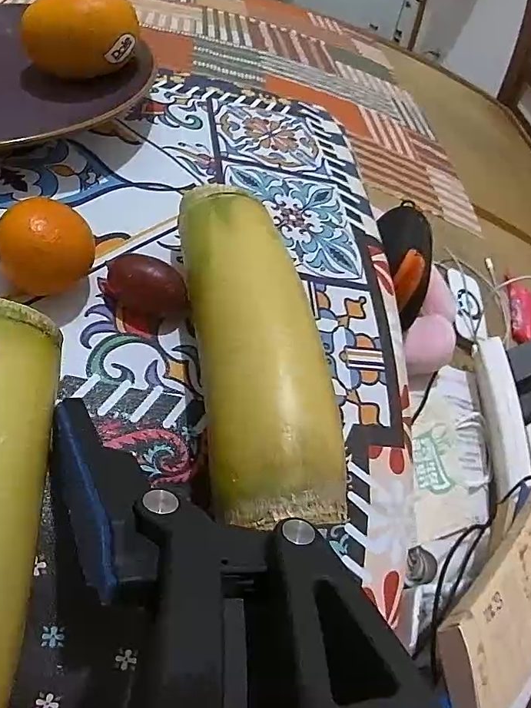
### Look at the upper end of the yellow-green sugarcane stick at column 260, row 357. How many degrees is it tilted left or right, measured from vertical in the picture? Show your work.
Ends: upper column 207, row 183; lower column 286, row 536
Result: 13 degrees left.

